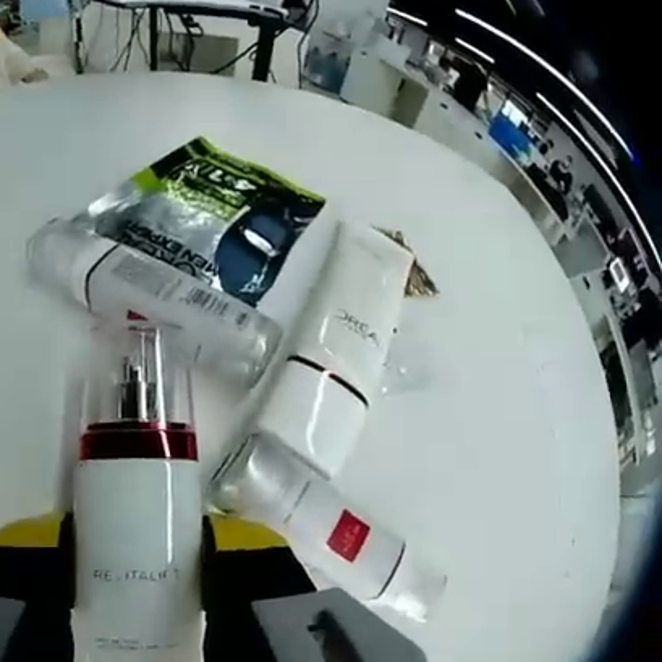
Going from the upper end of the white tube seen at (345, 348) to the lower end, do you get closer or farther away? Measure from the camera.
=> Closer
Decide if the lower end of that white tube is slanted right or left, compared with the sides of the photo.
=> Left
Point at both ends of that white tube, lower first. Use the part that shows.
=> (294, 460) and (380, 230)
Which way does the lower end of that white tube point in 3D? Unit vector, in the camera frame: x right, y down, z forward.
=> x=-0.28, y=0.60, z=-0.75
